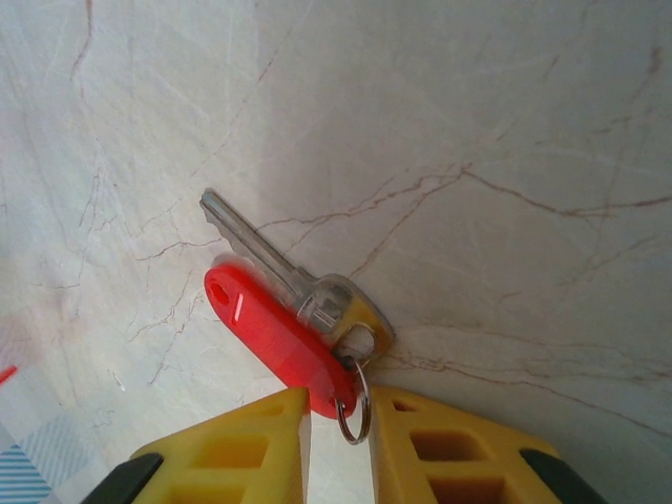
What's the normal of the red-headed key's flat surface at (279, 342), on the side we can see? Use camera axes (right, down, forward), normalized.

(-0.58, 0.38, -0.71)

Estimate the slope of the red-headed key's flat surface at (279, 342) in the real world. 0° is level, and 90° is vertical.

3°

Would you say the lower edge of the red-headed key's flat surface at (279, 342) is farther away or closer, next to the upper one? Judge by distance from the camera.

Farther away

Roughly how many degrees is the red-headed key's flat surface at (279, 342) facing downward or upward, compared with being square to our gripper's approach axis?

2° down

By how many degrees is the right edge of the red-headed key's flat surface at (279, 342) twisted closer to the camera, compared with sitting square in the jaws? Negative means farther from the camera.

36

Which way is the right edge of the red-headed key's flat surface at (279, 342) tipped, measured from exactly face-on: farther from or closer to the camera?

Closer

